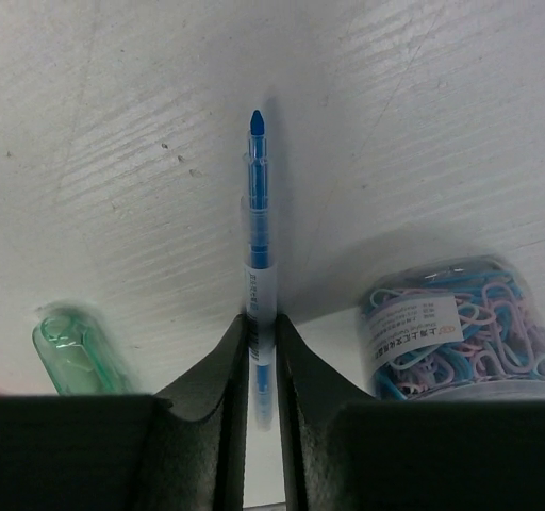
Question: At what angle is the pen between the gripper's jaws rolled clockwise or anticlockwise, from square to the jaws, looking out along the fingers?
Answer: 0°

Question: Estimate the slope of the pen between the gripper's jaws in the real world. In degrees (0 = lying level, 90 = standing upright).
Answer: 2°

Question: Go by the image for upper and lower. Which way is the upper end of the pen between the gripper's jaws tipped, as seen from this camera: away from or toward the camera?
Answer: toward

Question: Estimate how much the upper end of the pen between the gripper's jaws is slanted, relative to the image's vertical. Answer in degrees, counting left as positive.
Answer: 1

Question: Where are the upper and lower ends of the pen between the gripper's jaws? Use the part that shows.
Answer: <256, 111> and <263, 425>

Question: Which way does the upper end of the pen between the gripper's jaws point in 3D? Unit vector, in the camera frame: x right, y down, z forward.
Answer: (0.00, -0.78, -0.63)

